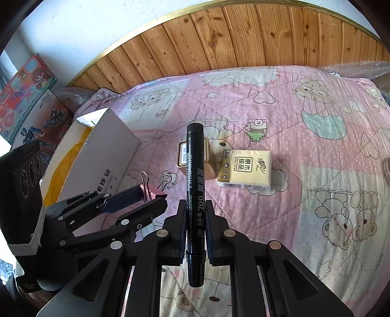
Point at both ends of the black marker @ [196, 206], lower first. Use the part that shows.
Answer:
[197, 287] and [194, 123]
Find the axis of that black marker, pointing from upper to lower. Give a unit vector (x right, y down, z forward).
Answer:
(0.02, 0.98, -0.22)
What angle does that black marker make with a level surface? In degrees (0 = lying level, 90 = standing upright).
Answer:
19°
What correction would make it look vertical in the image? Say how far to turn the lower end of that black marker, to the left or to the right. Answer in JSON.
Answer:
{"turn": "left", "degrees": 1}
